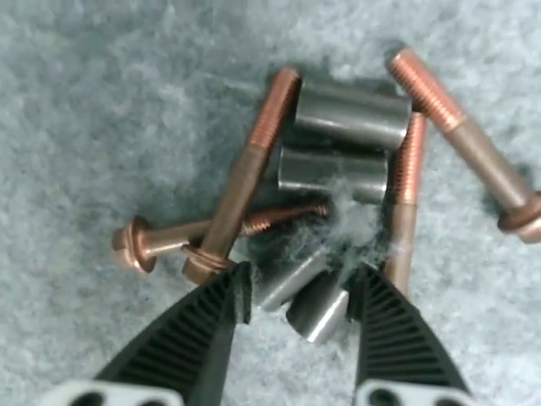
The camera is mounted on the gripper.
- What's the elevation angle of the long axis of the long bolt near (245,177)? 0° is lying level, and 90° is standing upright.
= 7 deg
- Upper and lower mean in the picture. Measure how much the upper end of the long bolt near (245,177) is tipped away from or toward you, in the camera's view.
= toward by 3 deg
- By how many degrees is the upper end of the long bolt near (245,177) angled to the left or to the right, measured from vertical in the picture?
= right by 24 deg
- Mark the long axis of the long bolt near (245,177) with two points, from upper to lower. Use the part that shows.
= (293,69) and (197,283)
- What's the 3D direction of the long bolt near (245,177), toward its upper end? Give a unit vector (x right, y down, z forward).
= [0.41, -0.91, -0.08]
